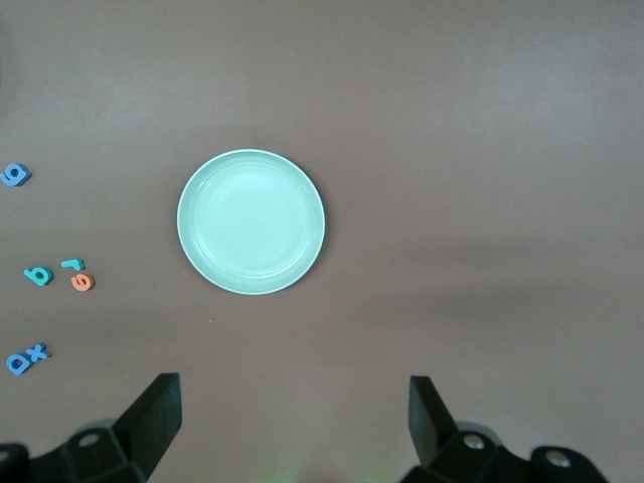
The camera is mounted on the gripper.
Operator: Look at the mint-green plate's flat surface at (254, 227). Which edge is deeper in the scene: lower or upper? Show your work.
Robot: Normal (right, down, forward): [0.02, 0.20, -0.98]
Result: lower
